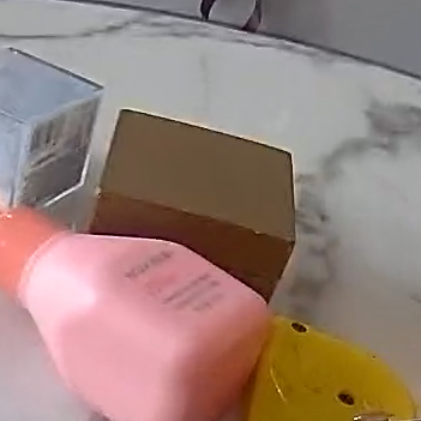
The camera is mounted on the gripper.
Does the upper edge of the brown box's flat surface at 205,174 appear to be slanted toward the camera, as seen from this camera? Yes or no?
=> no
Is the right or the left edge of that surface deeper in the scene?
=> the right edge
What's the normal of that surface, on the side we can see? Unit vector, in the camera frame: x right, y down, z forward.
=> (0.28, -0.80, -0.53)
